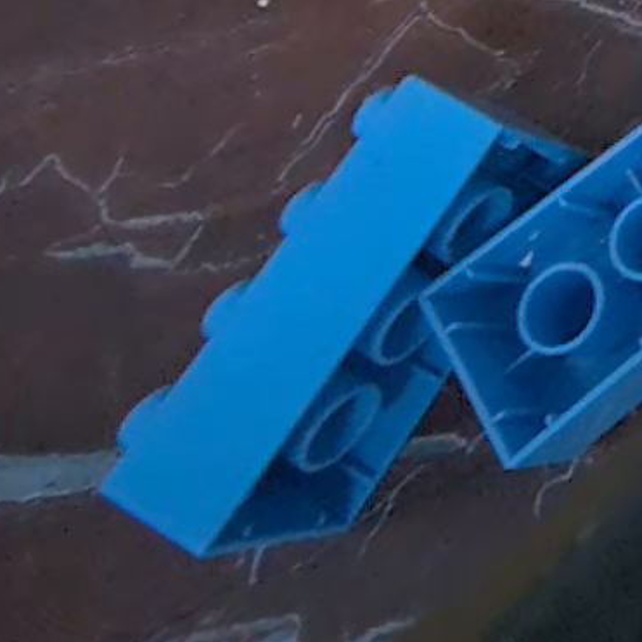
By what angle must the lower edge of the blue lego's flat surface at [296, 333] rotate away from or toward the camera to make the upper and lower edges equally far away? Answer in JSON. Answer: {"turn": "away", "degrees": 7}
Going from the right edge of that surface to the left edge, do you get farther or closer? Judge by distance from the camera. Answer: Farther
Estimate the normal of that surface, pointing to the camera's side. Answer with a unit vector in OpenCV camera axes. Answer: (-0.55, -0.11, -0.83)
